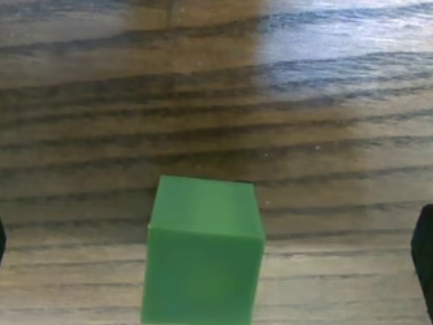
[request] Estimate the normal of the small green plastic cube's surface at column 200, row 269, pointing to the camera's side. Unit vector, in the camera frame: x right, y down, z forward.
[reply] [0.03, 0.35, -0.94]
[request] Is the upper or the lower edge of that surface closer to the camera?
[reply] Upper.
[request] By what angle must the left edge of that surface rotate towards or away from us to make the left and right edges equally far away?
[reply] 0 deg.
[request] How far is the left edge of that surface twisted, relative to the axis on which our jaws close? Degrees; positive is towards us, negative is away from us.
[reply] 1
